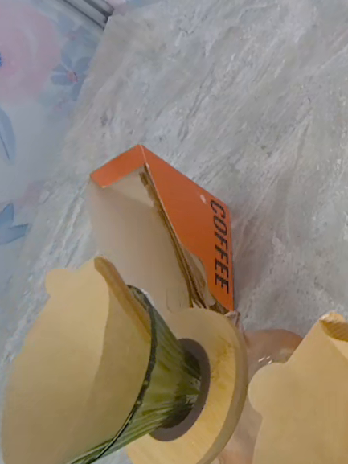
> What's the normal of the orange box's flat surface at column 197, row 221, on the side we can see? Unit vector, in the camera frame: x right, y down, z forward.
x=0.77, y=-0.39, z=-0.50
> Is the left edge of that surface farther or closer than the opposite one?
Closer
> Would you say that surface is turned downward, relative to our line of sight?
No
